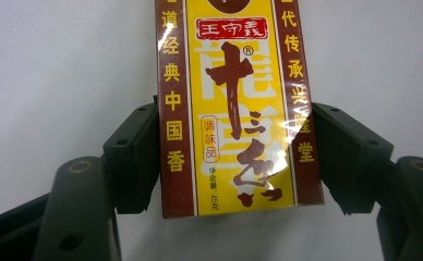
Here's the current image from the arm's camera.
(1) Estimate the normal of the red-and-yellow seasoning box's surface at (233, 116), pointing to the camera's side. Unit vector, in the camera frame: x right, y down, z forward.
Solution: [0.05, -0.17, -0.98]
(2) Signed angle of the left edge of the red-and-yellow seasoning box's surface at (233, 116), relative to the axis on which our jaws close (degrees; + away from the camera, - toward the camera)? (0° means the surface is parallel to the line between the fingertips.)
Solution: -5
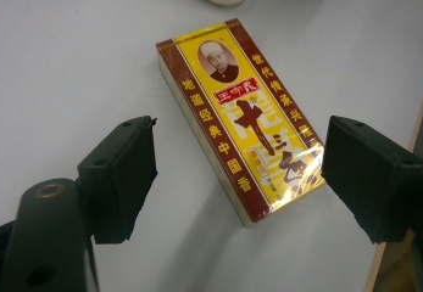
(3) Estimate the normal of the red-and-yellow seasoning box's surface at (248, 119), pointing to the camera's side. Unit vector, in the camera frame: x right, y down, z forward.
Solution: [0.09, -0.36, -0.93]
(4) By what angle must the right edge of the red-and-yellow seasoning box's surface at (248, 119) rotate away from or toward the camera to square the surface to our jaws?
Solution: turn it 7 deg toward the camera
